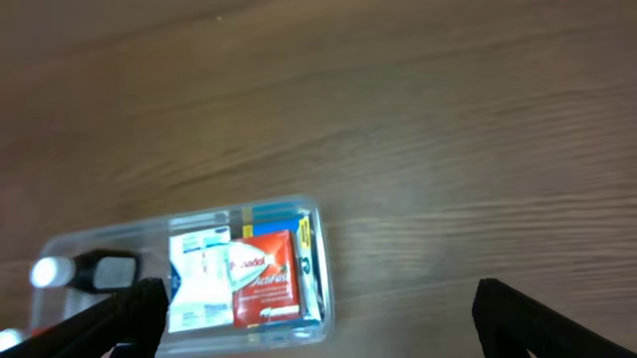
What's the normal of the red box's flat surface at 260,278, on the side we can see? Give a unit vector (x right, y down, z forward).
(-0.25, -0.28, -0.93)
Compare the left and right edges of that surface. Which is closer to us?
The right edge.
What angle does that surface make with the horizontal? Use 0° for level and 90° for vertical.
3°.
